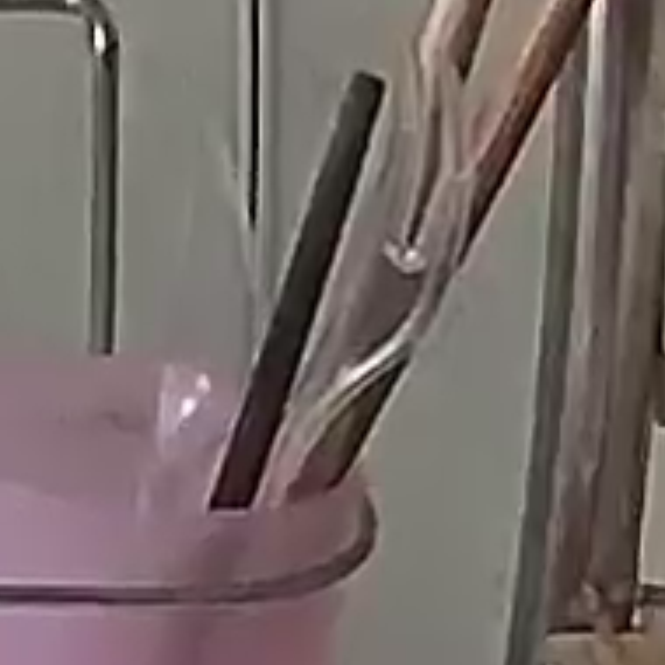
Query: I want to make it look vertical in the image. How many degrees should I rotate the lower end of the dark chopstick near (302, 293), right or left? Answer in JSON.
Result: {"turn": "right", "degrees": 19}
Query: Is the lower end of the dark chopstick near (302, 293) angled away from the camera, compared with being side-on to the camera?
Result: yes
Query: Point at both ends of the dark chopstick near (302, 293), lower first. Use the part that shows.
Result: (224, 514) and (375, 71)
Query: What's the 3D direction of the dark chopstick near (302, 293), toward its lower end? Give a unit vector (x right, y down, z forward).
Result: x=-0.33, y=0.86, z=0.39
